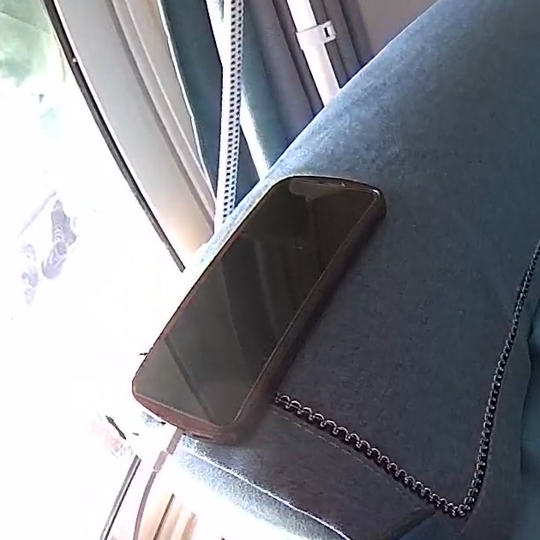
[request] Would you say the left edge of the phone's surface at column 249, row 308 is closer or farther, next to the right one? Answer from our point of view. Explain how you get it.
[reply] Normal (right, down, forward): [-0.29, -0.69, -0.66]
Result: farther
